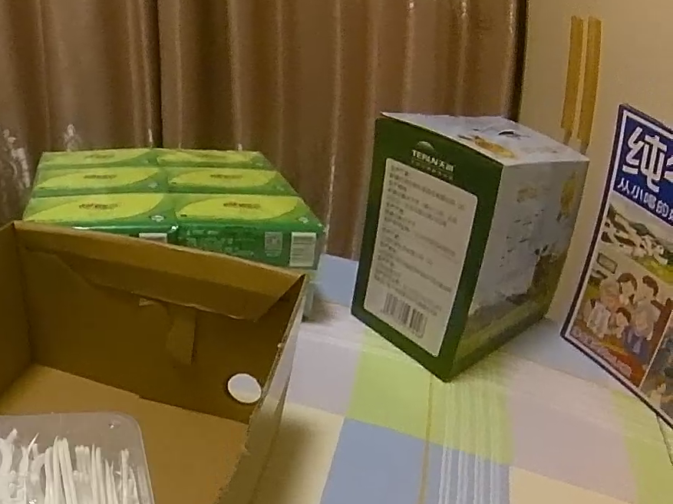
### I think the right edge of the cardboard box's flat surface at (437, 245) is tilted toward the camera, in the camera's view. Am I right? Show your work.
Normal (right, down, forward): (-0.65, 0.19, -0.74)
Result: yep

